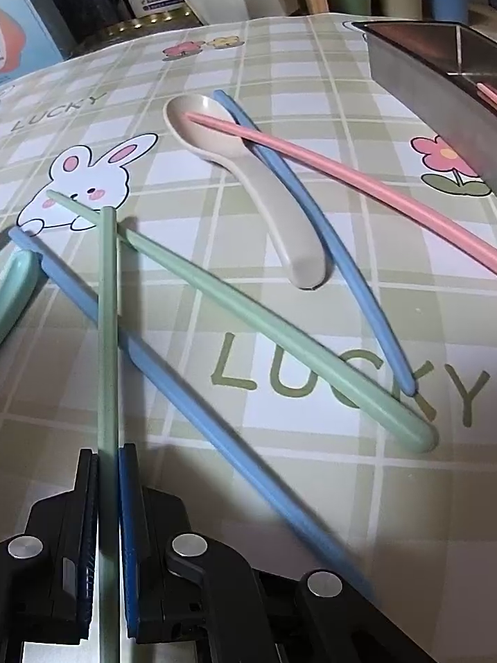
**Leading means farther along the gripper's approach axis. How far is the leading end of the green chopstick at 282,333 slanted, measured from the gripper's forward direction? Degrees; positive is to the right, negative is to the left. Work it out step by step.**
Ends: left 118,230; right 433,448
Axis, right to left (right, down, forward): [-0.73, -0.50, 0.46]
Fingers: [-0.32, -0.19, 0.93]
Result: -36

